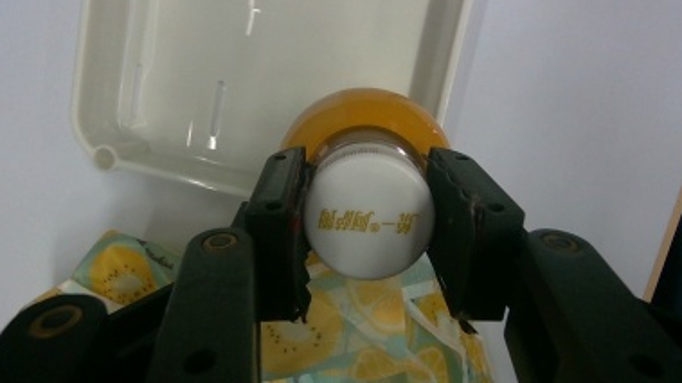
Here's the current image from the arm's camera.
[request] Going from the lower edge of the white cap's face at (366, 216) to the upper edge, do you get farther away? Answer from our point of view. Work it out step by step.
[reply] Normal (right, down, forward): x=-0.03, y=0.21, z=-0.98
Result: No
